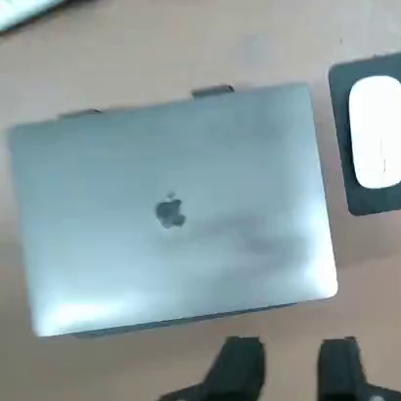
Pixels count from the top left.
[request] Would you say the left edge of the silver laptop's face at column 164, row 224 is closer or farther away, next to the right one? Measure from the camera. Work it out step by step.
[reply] Normal (right, down, forward): (-0.32, -0.06, -0.94)
Result: Farther away.
